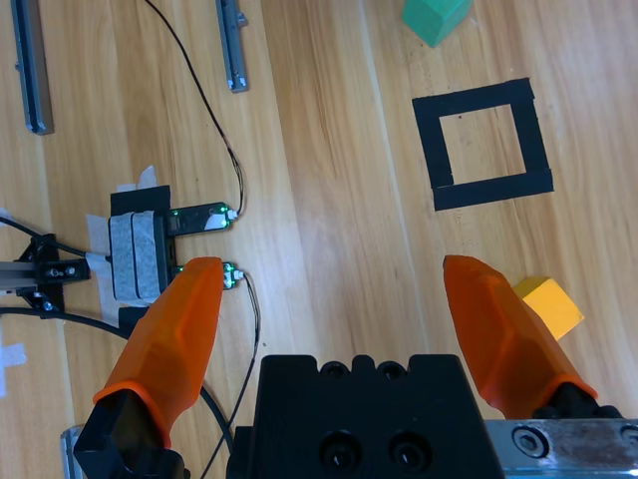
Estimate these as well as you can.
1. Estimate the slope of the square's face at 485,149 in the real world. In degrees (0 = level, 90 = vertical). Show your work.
Normal (right, down, forward): (-0.06, -0.09, -0.99)
Up: (-0.06, -0.09, -0.99)
Result: 0°
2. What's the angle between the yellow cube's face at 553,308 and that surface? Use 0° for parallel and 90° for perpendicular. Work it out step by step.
Normal (right, down, forward): (-0.08, -0.07, -0.99)
Other normal: (-0.06, -0.09, -0.99)
Result: 1°
